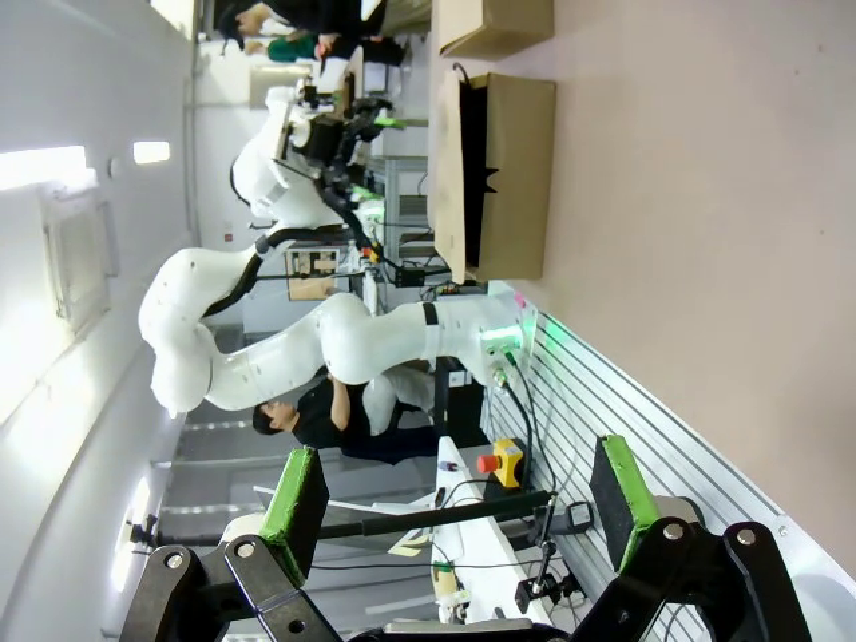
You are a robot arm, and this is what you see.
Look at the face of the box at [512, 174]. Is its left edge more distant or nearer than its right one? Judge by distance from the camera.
Nearer
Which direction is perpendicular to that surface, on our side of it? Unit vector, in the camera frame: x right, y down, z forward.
[0.28, 0.36, -0.89]
